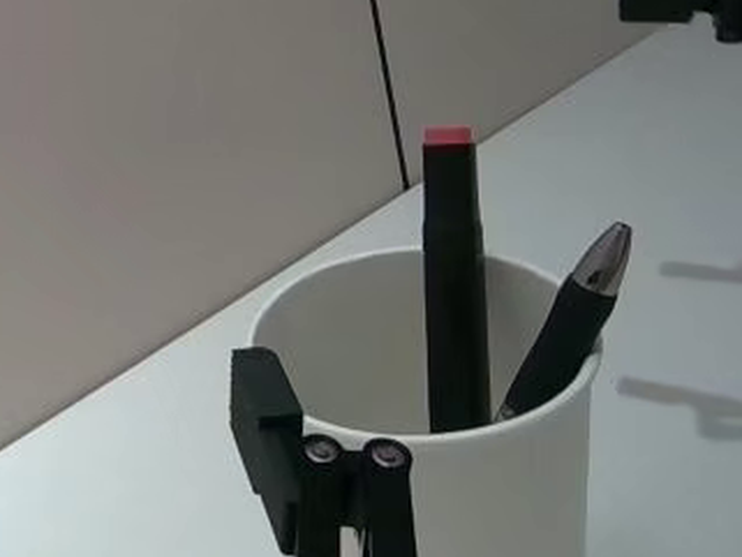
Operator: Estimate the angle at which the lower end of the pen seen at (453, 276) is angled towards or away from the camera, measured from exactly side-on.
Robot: away from the camera by 6 degrees
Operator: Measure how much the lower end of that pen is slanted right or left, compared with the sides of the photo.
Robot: right by 2 degrees
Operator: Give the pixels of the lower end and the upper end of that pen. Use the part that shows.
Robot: (458, 433) and (448, 127)
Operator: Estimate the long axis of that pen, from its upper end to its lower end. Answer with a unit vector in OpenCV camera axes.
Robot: [-0.01, 0.99, 0.11]
